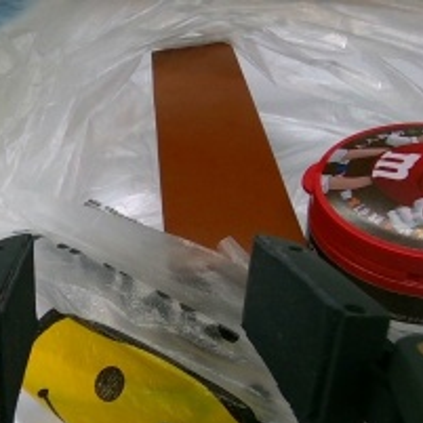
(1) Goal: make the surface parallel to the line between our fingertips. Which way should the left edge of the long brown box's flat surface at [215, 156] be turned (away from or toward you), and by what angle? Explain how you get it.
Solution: Normal (right, down, forward): x=-0.05, y=-0.73, z=-0.68
Line between the fingertips: x=0.97, y=0.02, z=0.24
Result: turn it 13° toward me
